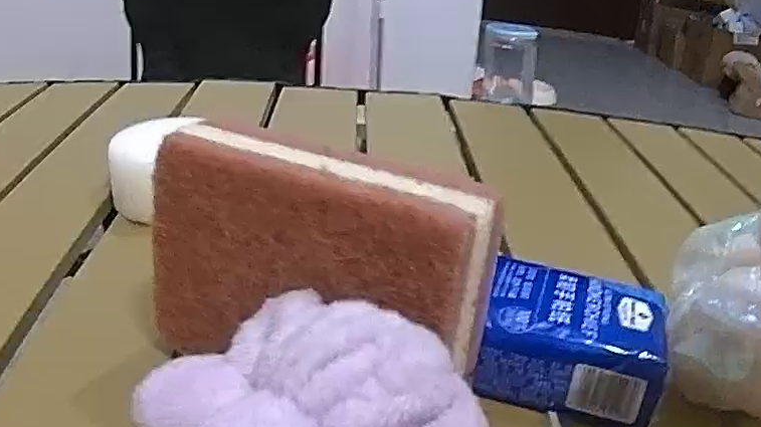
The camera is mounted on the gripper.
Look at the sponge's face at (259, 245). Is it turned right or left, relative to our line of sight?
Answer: Left.
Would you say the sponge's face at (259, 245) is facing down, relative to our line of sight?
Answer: Yes.
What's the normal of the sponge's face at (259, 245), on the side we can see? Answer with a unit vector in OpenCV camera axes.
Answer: (-0.45, 0.30, -0.84)
